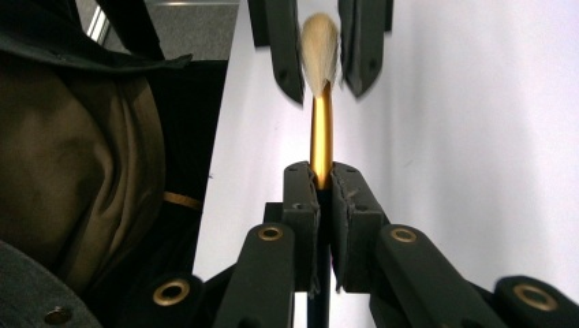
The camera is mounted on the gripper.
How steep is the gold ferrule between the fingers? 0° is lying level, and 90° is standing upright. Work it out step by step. Ends: upper (323, 82); lower (321, 189)
Axis, lower to upper (right, down, forward): x=0.02, y=-1.00, z=-0.10
Up: x=-0.10, y=-0.36, z=-0.93
Result: 26°
